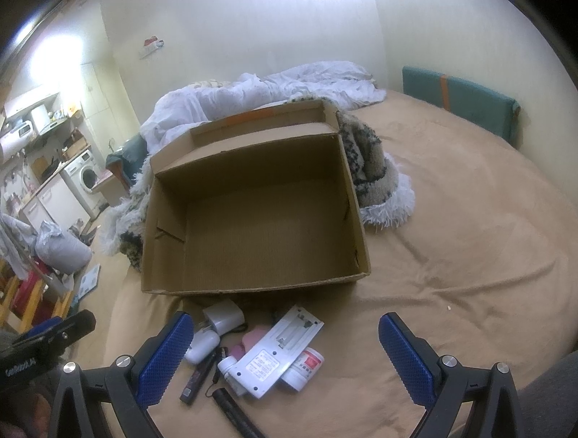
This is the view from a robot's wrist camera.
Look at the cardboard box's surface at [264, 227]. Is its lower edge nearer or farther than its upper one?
nearer

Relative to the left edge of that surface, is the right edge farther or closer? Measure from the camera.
closer

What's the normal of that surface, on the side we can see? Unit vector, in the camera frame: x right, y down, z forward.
(-0.17, -0.36, -0.92)

